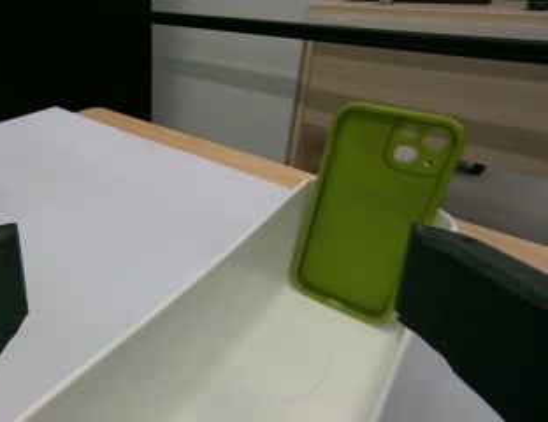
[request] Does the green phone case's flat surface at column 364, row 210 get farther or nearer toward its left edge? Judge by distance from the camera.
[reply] Farther.
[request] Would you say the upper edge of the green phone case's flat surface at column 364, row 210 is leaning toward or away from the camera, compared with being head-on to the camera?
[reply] Toward.
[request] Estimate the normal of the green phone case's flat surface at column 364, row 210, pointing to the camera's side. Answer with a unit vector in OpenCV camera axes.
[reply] [-0.37, 0.31, -0.88]
